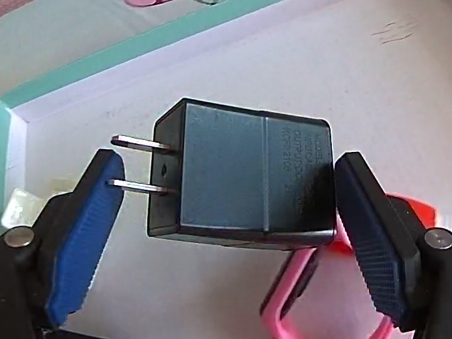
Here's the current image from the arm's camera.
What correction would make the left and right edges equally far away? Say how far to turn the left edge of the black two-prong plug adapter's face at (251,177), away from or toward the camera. Turn it 23° away from the camera.
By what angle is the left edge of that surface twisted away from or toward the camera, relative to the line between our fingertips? 19° toward the camera.
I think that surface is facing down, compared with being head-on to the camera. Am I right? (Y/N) N
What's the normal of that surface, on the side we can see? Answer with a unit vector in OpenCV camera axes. (0.33, -0.23, -0.91)
